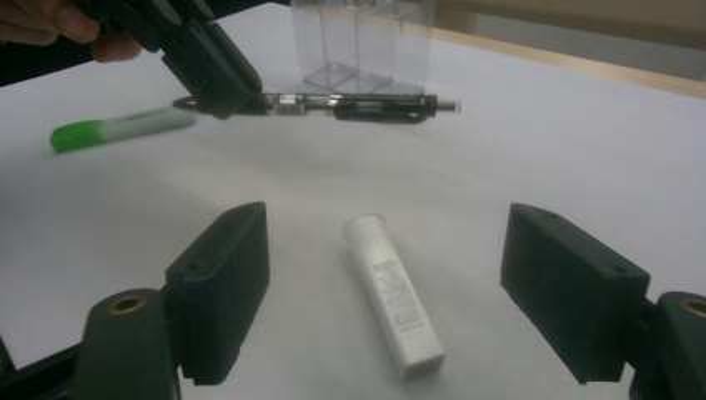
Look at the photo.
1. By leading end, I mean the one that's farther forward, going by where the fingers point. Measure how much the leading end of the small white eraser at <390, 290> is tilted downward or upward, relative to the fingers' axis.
26 degrees upward
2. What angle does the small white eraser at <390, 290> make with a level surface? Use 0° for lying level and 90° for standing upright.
1 degree
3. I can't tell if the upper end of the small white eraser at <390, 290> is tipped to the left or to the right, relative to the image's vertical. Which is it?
to the left
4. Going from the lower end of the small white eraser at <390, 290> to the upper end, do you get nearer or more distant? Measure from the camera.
more distant
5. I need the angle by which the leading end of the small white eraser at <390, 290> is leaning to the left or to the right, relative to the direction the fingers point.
19 degrees to the left
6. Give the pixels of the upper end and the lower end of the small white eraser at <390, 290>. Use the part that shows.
<357, 216> and <428, 373>
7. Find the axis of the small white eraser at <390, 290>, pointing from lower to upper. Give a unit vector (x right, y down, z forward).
(-0.30, -0.66, 0.69)
